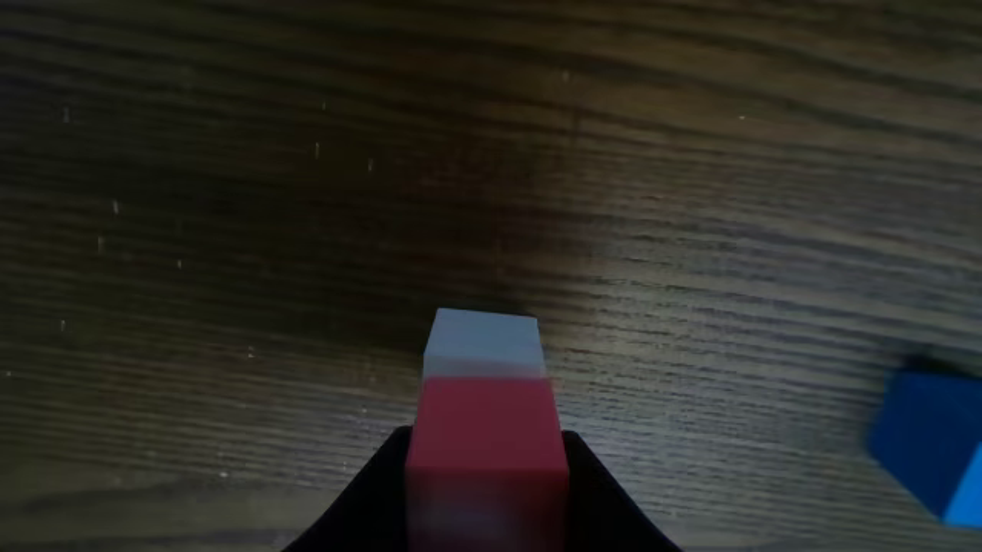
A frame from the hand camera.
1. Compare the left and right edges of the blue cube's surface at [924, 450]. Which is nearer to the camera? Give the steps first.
Normal (right, down, forward): x=-0.99, y=-0.13, z=0.00
Result: the right edge
